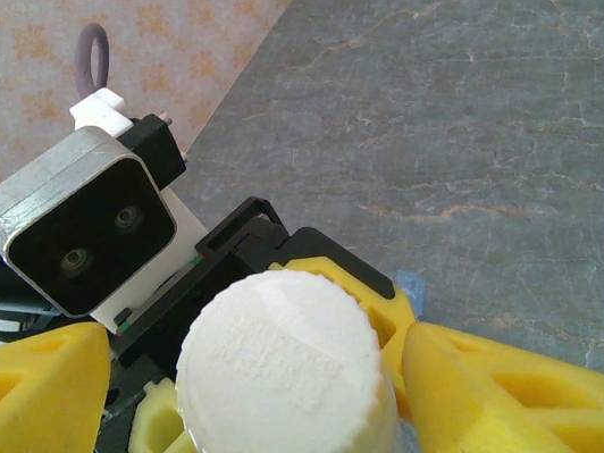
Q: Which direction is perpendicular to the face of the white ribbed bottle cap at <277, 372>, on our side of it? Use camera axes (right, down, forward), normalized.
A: x=-0.11, y=-0.51, z=-0.85
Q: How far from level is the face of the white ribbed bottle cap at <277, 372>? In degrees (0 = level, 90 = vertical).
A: 26 degrees.
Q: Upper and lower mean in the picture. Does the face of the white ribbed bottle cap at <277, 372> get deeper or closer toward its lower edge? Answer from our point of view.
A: Closer.
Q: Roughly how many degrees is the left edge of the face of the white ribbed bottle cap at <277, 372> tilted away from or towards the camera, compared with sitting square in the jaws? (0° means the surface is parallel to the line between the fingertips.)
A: Away by 11 degrees.
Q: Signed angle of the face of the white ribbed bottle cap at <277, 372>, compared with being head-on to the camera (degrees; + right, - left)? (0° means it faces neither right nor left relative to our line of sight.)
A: -9
